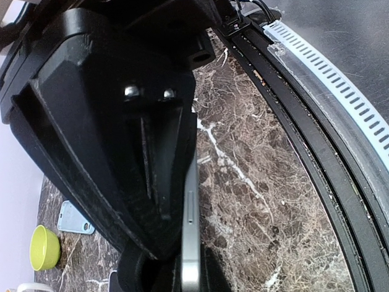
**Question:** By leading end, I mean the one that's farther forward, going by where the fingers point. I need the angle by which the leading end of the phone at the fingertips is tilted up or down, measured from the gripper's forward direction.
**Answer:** 15° up

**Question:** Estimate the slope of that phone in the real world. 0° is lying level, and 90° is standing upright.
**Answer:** 18°

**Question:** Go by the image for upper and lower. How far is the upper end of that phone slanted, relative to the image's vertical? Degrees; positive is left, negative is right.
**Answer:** -1

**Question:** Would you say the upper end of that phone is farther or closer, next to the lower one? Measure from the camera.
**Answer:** farther

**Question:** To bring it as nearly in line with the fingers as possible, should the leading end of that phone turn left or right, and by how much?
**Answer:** turn it 1° left

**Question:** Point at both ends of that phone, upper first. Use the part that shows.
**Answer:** (191, 149) and (189, 291)

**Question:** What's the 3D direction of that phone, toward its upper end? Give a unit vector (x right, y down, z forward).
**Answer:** x=-0.01, y=-0.63, z=0.78

